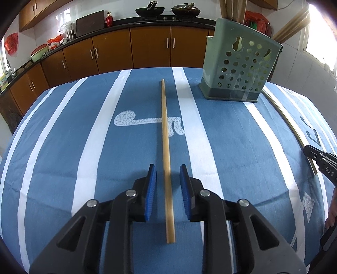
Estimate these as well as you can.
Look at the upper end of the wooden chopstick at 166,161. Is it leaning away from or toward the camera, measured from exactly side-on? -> away from the camera
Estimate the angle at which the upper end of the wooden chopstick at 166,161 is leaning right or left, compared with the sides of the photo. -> left by 3°
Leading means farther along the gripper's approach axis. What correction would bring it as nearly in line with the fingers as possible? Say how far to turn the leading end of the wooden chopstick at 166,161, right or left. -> turn it right by 3°
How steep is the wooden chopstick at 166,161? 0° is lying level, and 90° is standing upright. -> 0°
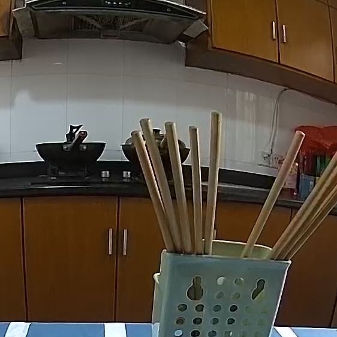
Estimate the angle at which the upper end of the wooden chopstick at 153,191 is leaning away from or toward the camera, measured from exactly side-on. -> toward the camera by 30°
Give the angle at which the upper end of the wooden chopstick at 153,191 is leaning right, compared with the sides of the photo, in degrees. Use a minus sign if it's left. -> -16
